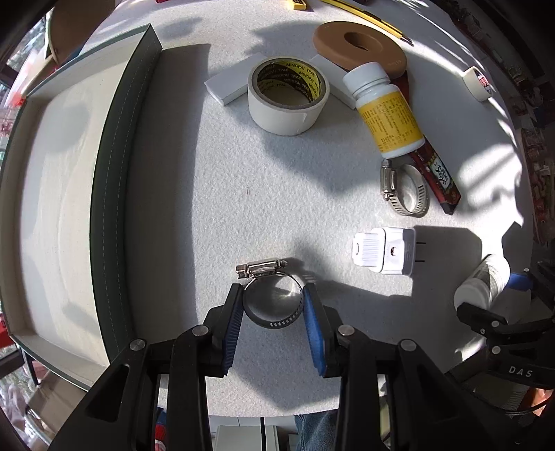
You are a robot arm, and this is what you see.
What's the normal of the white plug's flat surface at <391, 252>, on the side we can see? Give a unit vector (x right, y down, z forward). x=0.00, y=-0.03, z=-1.00
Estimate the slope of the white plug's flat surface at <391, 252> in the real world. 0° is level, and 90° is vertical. 6°
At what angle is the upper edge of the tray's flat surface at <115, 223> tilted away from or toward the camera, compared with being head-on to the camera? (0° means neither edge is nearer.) Away from the camera by 2°
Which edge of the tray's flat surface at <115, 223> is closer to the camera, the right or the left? The left edge
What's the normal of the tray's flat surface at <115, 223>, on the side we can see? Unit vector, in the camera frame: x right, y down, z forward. x=0.99, y=0.00, z=0.12
